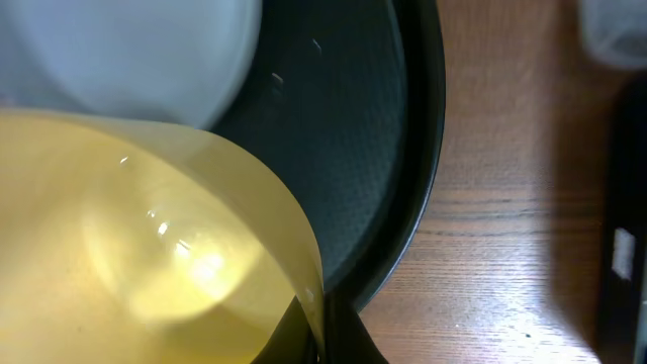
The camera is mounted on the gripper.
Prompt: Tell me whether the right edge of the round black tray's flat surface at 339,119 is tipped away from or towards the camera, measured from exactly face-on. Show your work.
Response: Normal (right, down, forward): x=-0.19, y=0.22, z=-0.96
Result: Towards the camera.

